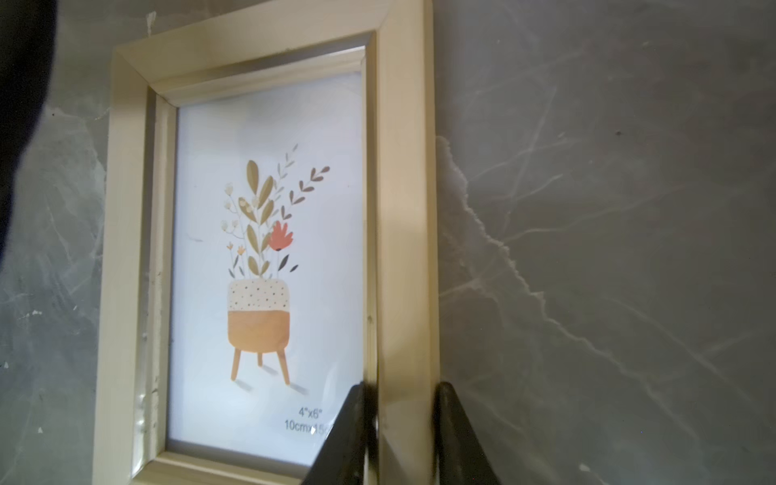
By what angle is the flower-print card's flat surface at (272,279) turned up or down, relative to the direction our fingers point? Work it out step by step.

Normal (right, down, forward): [-0.24, -0.06, -0.97]
Fingers: [0.01, -0.44, 0.90]
Result: Up by 30°

